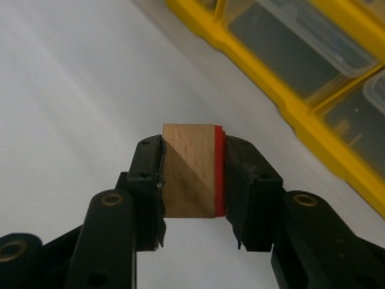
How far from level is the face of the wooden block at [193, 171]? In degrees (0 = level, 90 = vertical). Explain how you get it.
Normal (right, down, forward): [-0.02, -0.13, -0.99]
Up: [0.09, -0.23, -0.97]
Result: 9 deg
